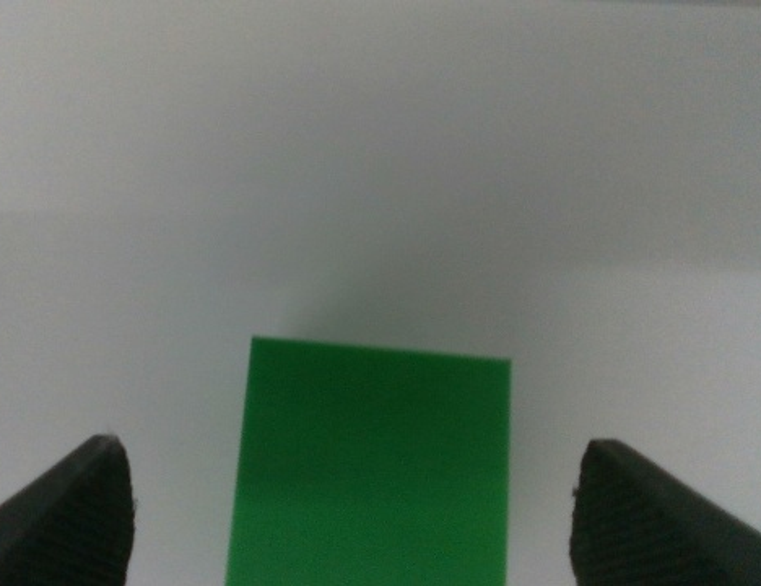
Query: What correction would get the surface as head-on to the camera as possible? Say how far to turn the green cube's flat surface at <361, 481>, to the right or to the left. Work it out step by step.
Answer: Normal (right, down, forward): (0.12, -0.25, -0.96)
Result: turn it to the left by 5°
